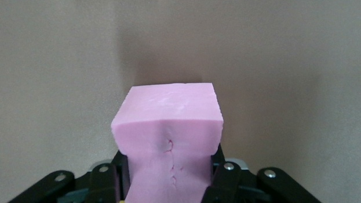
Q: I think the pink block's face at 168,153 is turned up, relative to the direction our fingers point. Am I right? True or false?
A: false
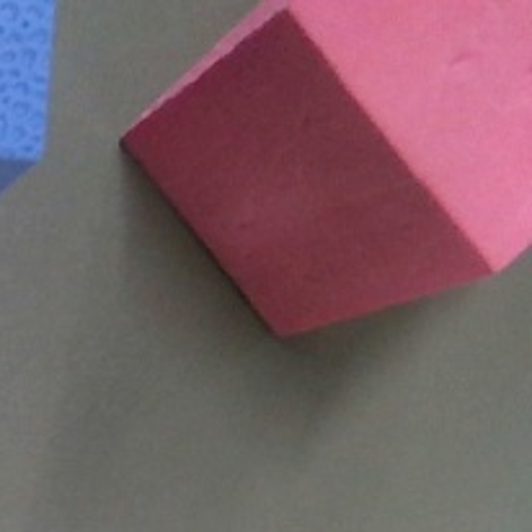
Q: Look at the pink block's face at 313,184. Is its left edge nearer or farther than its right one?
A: farther
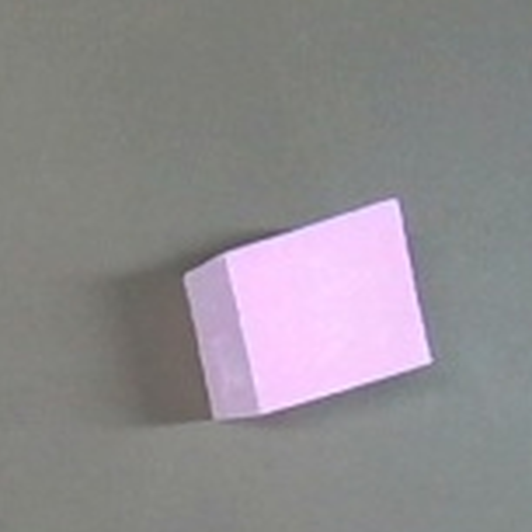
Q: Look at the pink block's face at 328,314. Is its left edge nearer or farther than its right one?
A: nearer
